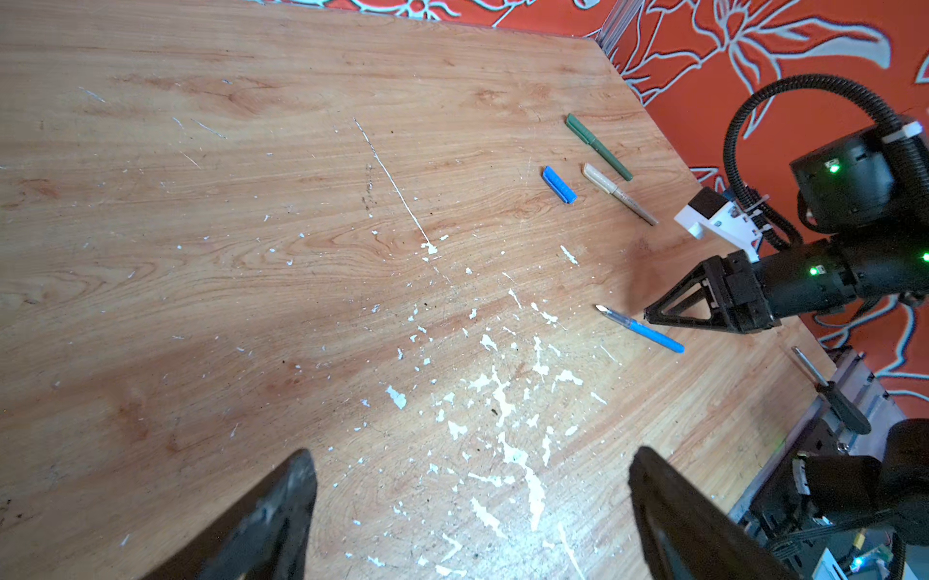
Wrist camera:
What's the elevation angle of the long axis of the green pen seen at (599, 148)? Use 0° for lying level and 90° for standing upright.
1 degree
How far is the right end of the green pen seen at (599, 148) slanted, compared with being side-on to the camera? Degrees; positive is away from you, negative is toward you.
-1
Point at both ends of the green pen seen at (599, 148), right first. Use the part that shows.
(632, 179) and (566, 116)
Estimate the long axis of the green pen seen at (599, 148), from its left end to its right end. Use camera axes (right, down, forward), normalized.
x=0.72, y=0.69, z=-0.05
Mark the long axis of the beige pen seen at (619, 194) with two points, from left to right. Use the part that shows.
(582, 166) and (657, 224)
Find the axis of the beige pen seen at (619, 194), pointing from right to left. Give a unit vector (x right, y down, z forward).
x=-0.83, y=-0.56, z=-0.08
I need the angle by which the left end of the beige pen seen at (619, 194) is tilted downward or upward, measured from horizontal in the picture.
up by 38 degrees
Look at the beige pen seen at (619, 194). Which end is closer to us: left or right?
left
